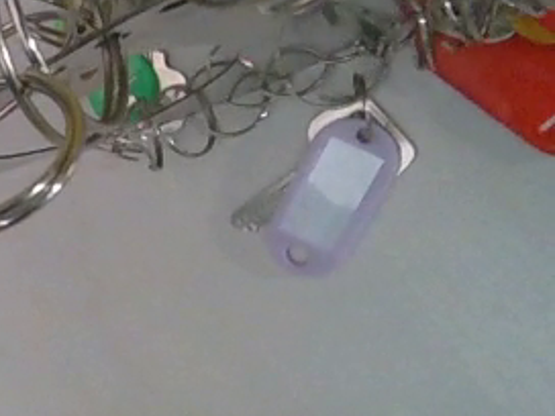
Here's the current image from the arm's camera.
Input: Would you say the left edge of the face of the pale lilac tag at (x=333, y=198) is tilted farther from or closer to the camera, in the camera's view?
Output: farther from the camera
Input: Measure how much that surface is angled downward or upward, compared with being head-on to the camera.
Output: downward by 12°
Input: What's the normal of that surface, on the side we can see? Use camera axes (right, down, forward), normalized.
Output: [-0.30, 0.21, -0.93]
